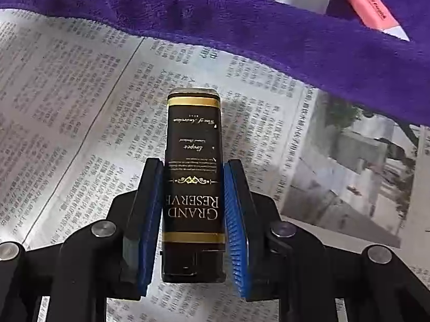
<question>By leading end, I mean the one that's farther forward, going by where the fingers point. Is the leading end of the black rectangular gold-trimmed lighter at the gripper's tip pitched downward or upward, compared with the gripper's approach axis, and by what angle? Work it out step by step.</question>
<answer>Ends: upper (194, 88); lower (191, 283)
Axis, lower to upper (right, down, forward): [-0.01, -0.96, 0.28]
Fingers: [-0.06, -0.47, 0.88]
Result: Up by 46°</answer>
